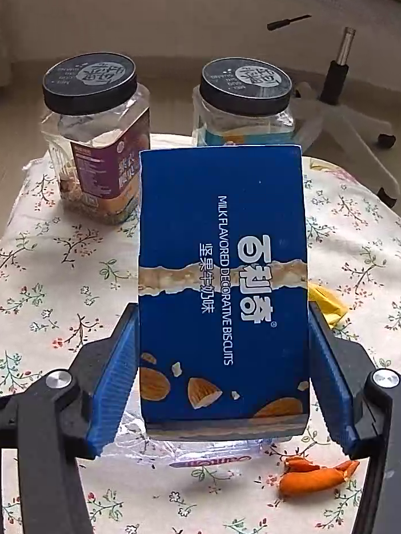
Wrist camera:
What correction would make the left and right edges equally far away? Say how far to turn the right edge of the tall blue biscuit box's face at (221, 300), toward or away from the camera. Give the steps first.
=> Normal (right, down, forward): x=-0.07, y=-0.07, z=-1.00
Result: turn it 1° away from the camera
